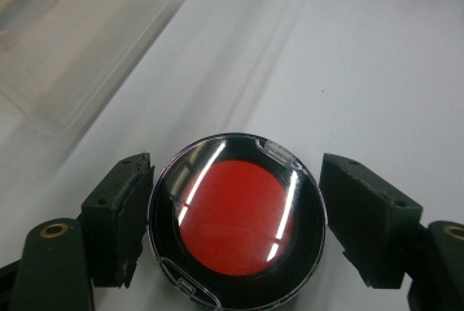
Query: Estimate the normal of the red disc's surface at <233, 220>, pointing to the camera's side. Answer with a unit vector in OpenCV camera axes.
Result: x=0.07, y=-0.39, z=-0.92
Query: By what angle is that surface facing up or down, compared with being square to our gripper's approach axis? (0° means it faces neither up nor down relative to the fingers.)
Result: up by 41°
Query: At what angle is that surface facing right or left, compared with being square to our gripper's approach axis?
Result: 0°
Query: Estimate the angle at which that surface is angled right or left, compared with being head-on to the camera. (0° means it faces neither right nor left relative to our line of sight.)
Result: right by 5°
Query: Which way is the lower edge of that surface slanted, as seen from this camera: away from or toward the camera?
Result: toward the camera
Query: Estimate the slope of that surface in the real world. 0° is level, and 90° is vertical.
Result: 2°
